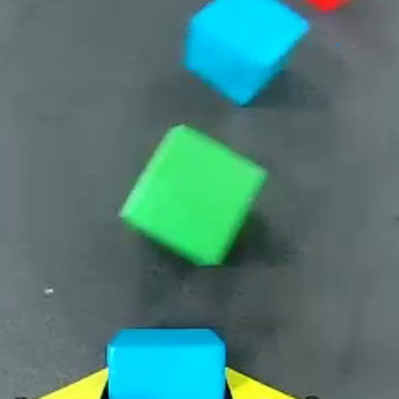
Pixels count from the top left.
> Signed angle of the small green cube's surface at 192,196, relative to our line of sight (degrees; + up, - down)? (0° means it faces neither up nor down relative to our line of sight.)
10
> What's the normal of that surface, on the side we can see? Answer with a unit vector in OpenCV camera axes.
(0.11, -0.16, -0.98)
